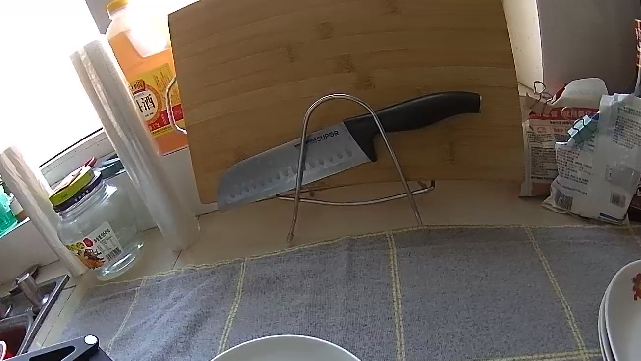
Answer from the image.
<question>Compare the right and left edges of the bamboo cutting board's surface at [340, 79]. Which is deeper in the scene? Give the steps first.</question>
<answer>Normal (right, down, forward): x=-0.23, y=0.11, z=-0.97
Result: left</answer>
